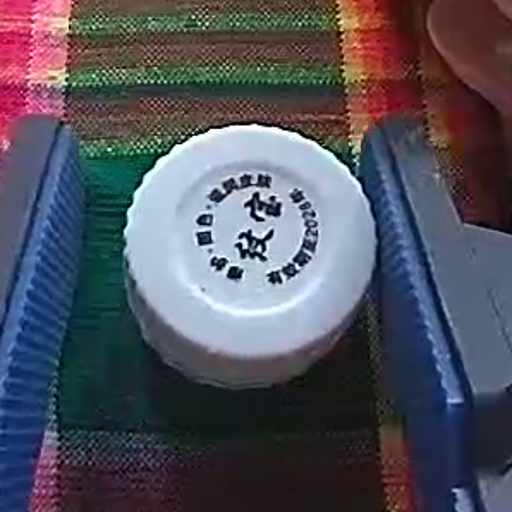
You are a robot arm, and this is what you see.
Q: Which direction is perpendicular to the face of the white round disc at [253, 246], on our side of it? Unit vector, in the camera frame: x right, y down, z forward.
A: (0.01, -0.22, -0.98)
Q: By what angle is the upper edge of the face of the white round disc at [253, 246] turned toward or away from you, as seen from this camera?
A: away from me by 13°
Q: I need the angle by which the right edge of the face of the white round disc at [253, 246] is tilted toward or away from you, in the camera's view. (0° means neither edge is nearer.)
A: away from me by 1°
